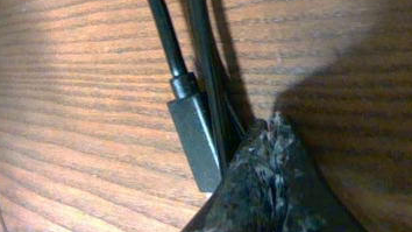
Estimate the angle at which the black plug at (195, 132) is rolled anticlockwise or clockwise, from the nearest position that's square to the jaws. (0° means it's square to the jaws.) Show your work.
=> Ends: upper (180, 75); lower (211, 192)
Axis, lower to upper (right, down, forward): (-0.27, -0.96, -0.09)
Fingers: (0.14, -0.62, 0.77)
Result: 19° anticlockwise
